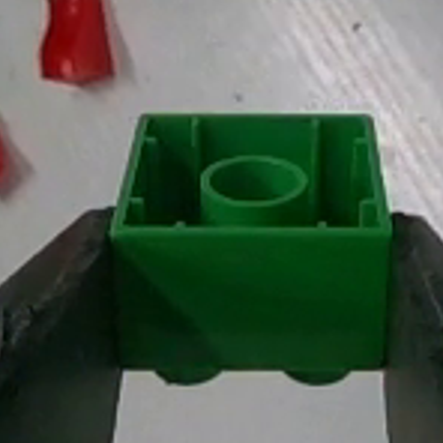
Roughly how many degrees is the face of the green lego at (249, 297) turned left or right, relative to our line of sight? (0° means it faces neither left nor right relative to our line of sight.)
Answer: Left by 4°
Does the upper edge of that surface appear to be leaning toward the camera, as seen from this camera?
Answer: Yes
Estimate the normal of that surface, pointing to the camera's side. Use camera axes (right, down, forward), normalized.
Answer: [-0.07, 0.54, -0.84]
